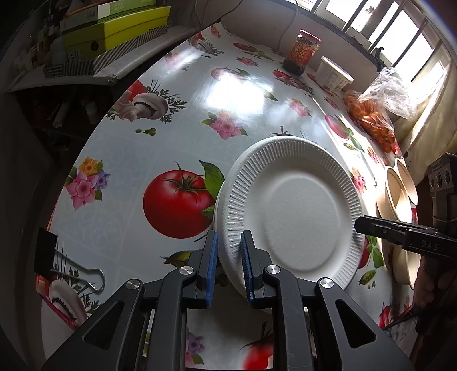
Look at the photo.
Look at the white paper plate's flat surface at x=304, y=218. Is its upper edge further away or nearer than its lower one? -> Further away.
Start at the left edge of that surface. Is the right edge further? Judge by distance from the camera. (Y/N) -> Y
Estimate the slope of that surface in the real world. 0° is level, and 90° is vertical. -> 8°.
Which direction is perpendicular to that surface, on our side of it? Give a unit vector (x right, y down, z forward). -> x=0.22, y=-0.32, z=-0.92
